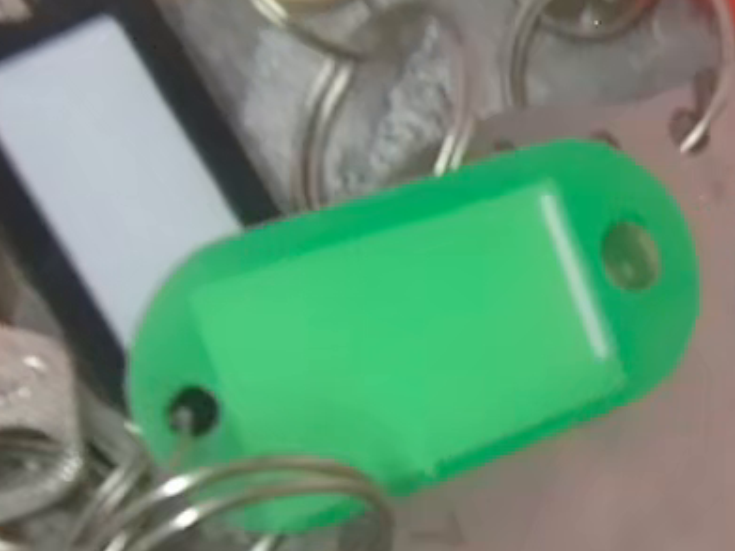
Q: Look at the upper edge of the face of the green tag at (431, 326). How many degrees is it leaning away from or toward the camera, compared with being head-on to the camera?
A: Away from the camera by 8°.
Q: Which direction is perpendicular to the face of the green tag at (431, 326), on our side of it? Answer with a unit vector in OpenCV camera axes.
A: [-0.01, -0.17, -0.99]
